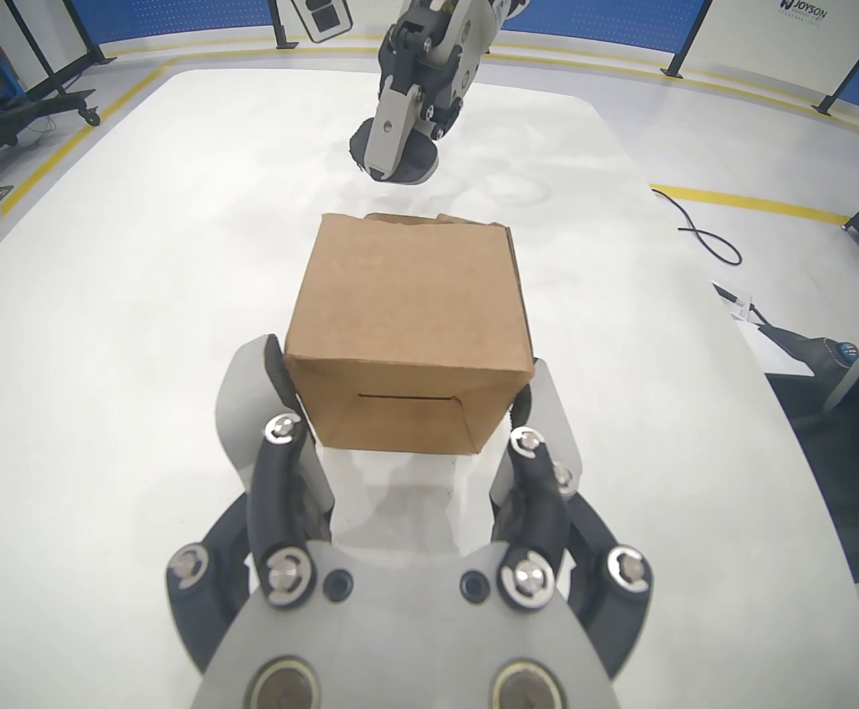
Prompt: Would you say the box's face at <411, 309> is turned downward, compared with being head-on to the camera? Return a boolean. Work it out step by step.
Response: Normal (right, down, forward): [0.11, -0.58, -0.80]
Result: False

